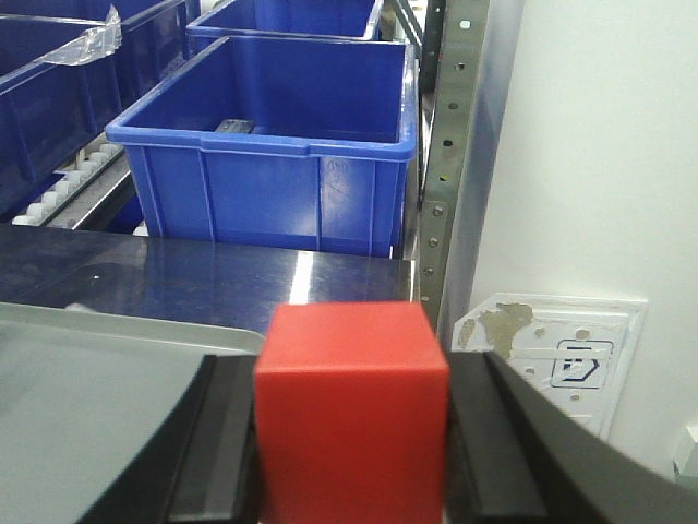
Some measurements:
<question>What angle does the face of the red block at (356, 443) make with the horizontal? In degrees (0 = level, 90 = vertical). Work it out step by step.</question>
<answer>Normal (right, down, forward): x=0.08, y=0.40, z=-0.91
Up: x=0.05, y=-0.89, z=-0.46
Result: 86 degrees</answer>
